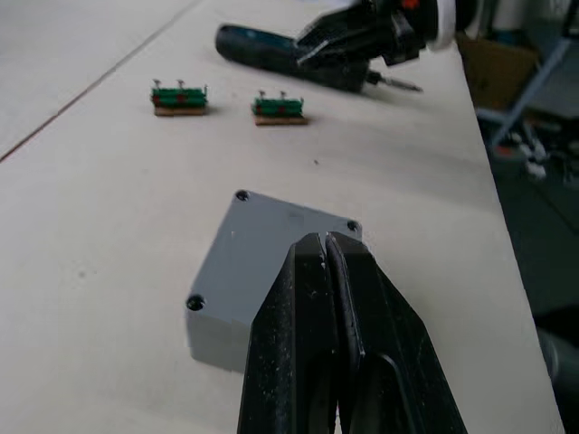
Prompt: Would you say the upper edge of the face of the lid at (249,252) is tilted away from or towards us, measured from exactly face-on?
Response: away from us

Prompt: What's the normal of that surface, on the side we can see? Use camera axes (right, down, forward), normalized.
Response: x=0.17, y=-0.65, z=-0.74

